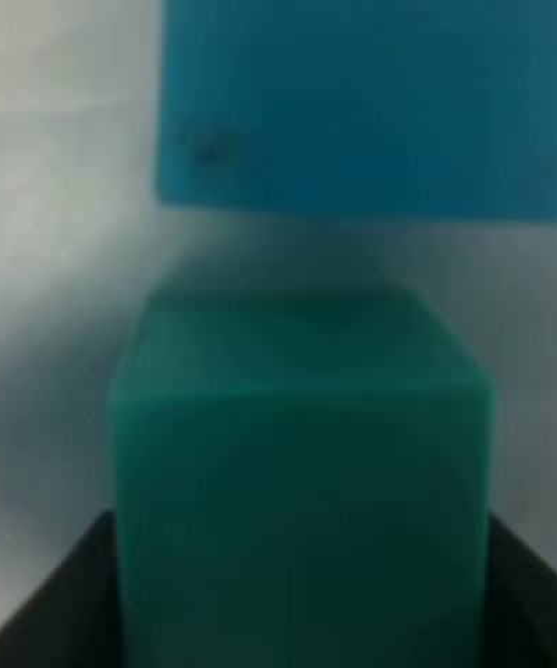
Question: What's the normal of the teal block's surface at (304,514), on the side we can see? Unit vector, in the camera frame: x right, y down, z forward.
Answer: [0.12, 0.21, -0.97]

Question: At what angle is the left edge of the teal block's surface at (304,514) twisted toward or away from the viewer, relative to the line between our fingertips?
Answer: 3° toward

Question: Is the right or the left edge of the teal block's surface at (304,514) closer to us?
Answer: Left

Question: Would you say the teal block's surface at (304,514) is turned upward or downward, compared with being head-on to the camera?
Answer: Down

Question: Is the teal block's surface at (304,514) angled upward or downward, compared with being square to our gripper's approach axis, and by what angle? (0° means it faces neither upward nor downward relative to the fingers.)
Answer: 10° up

